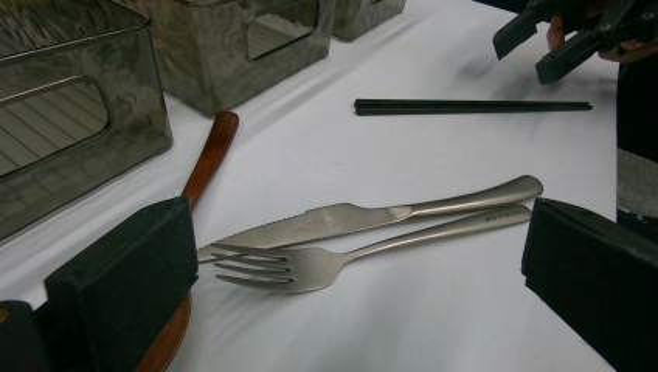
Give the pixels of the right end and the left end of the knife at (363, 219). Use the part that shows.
(543, 190) and (196, 245)
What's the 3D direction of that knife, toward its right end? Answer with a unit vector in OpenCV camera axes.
x=0.96, y=-0.12, z=0.26
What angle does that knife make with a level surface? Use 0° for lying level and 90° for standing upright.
1°
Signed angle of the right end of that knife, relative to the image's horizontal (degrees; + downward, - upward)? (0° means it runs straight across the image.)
-9
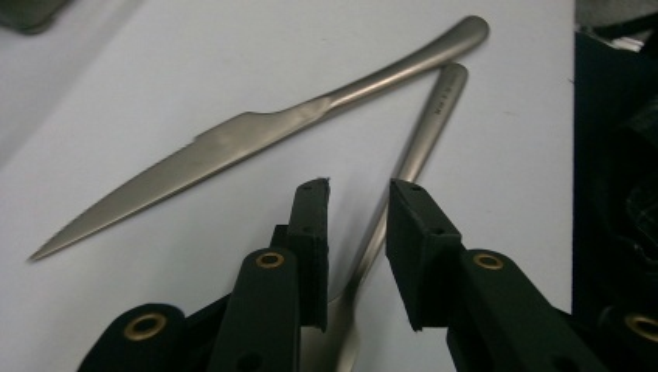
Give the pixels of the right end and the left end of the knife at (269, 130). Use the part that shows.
(489, 29) and (21, 246)
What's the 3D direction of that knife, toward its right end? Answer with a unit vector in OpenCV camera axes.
x=0.85, y=-0.46, z=0.25
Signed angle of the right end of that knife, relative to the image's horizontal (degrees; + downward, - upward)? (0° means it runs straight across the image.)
-25
